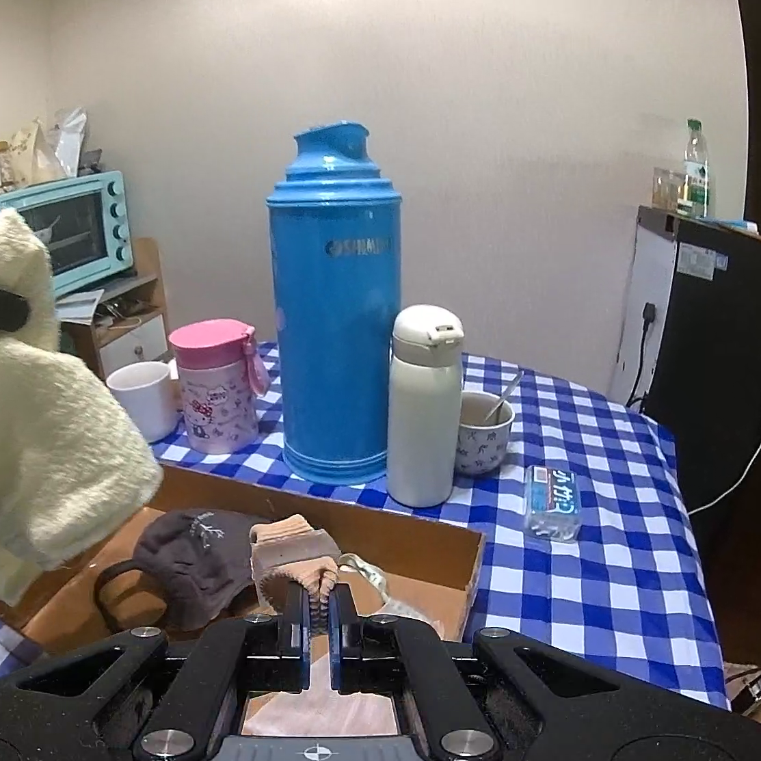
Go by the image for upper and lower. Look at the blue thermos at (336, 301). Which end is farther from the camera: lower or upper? lower
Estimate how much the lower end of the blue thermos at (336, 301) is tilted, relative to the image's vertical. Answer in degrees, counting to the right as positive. 0
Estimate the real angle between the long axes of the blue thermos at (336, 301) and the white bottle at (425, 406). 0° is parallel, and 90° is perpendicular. 3°
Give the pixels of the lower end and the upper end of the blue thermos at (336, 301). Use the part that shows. (334, 485) and (337, 121)
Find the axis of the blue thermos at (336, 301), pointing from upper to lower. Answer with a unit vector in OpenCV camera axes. [-0.05, 0.93, 0.37]
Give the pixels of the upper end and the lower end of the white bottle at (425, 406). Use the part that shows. (430, 305) and (417, 507)
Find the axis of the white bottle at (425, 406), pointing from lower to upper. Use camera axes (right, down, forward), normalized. [0.02, -0.91, -0.40]
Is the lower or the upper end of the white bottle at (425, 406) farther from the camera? lower
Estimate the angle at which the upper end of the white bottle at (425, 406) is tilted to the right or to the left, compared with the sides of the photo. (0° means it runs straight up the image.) right by 4°
